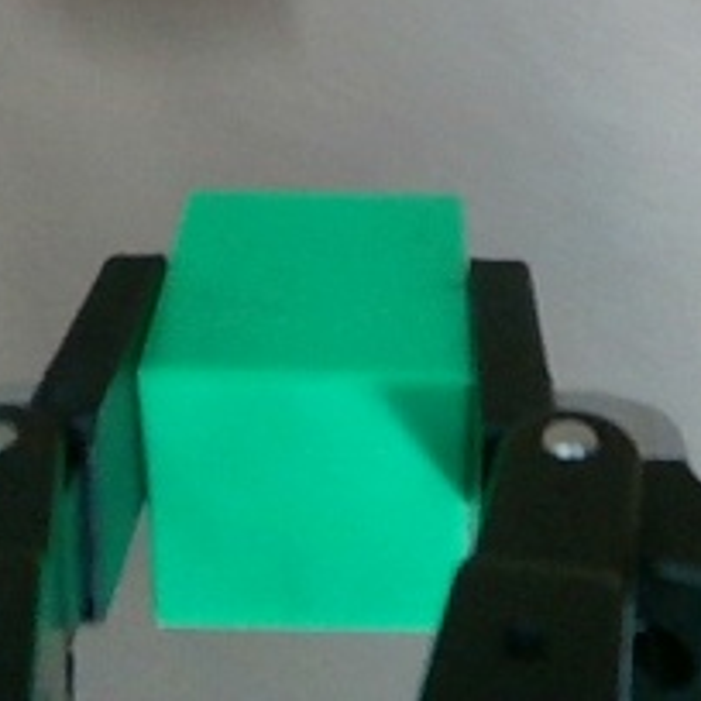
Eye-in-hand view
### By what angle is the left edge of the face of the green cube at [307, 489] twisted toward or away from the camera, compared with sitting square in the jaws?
Away by 1 degree

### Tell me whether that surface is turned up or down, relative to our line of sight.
Down

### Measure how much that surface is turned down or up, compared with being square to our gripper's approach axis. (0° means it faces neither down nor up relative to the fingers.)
Down by 7 degrees

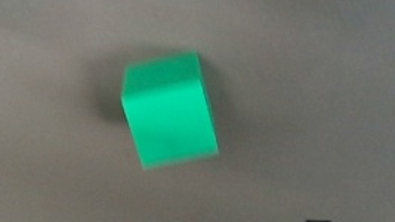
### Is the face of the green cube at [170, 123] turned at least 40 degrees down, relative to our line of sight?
Nope

